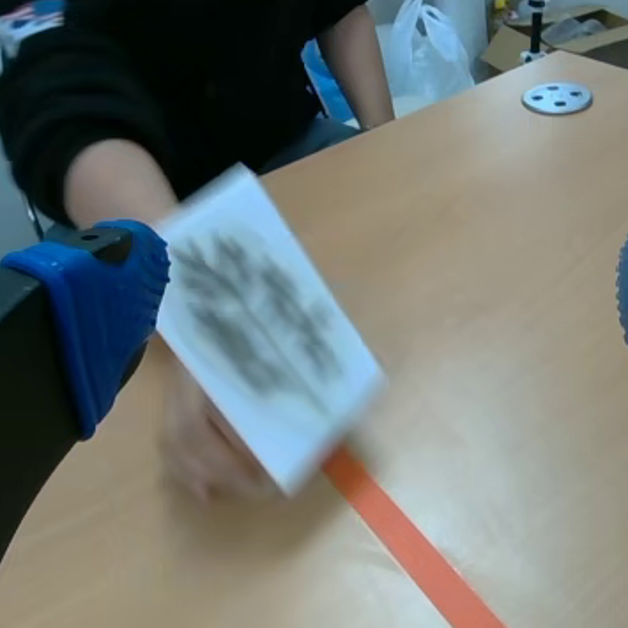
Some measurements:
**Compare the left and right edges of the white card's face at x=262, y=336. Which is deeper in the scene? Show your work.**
Normal (right, down, forward): (0.55, -0.07, -0.83)
Result: The right edge.

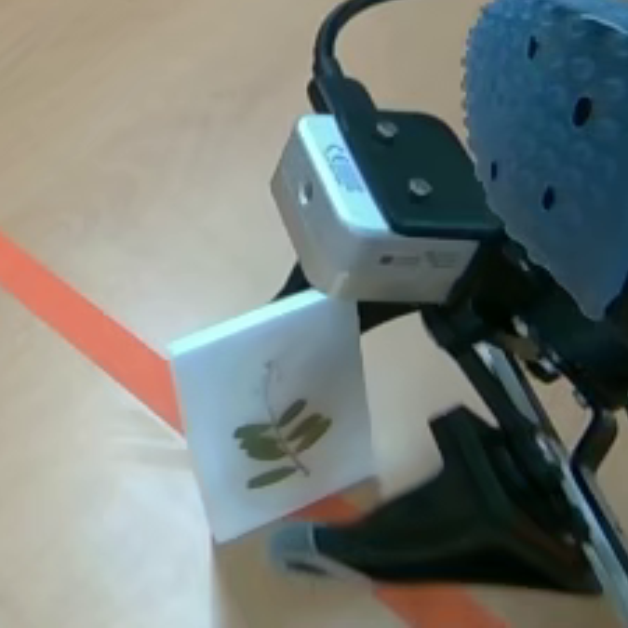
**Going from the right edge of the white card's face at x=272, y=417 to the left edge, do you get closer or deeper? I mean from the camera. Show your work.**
Normal (right, down, forward): (0.49, 0.59, -0.64)
Result: Closer.

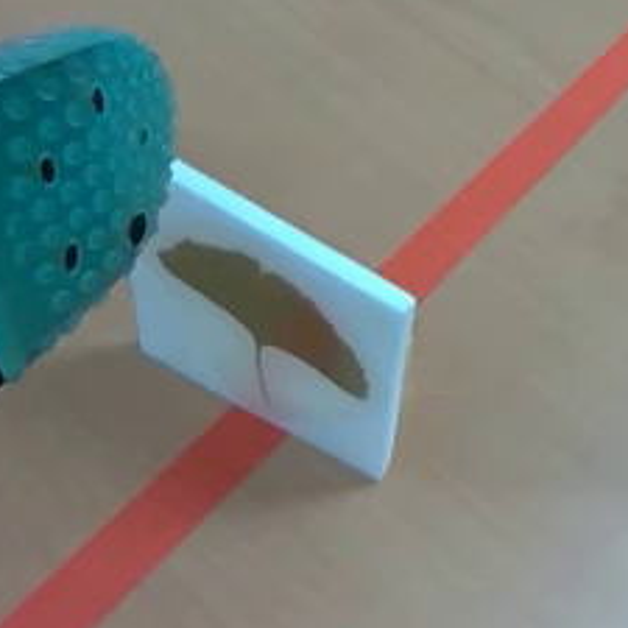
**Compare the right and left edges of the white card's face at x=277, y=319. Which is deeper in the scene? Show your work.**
Normal (right, down, forward): (-0.57, 0.69, -0.45)
Result: The left edge.

